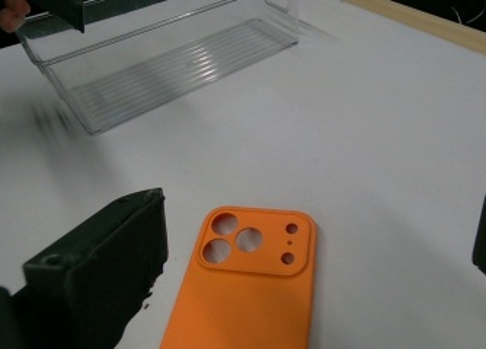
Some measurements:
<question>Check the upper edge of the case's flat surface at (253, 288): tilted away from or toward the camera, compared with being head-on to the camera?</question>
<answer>Away</answer>
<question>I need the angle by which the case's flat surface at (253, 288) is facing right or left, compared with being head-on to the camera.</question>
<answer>10° left</answer>
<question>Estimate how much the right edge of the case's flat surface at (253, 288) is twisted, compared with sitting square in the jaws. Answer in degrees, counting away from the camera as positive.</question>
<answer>-4</answer>
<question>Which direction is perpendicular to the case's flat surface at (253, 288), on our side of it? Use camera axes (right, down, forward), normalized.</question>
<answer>x=-0.18, y=-0.62, z=-0.77</answer>
